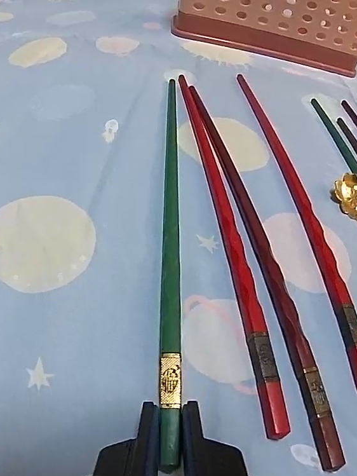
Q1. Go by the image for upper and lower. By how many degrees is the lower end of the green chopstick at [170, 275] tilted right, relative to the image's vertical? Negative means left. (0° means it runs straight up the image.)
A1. 0

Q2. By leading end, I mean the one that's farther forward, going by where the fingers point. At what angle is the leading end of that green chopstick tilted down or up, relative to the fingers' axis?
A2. Up by 45 deg

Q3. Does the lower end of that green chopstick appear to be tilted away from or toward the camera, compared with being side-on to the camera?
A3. Toward

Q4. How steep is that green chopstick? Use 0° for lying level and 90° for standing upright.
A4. 1 deg

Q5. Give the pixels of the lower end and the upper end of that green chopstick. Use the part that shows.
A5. [169, 471] and [171, 79]

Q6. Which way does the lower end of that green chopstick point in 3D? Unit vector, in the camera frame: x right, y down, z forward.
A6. [0.01, 0.77, -0.64]

